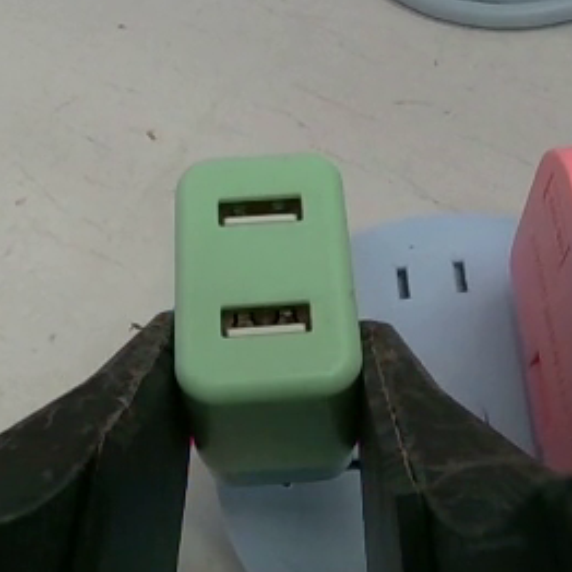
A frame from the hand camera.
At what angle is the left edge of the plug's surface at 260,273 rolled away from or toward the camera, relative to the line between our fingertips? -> 0 degrees
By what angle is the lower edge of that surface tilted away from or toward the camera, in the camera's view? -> toward the camera by 27 degrees
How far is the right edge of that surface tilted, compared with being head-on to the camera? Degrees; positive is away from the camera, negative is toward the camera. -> -4
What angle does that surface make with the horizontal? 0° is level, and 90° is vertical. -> 7 degrees
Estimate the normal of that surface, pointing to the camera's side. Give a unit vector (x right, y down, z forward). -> x=-0.04, y=-0.44, z=-0.90
